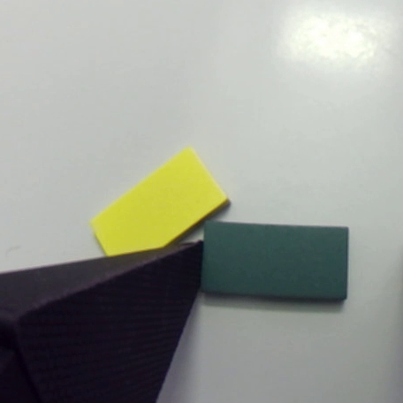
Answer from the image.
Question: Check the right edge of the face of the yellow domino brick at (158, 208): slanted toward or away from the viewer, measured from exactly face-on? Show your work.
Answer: Normal (right, down, forward): x=-0.22, y=-0.18, z=-0.96
Result: toward

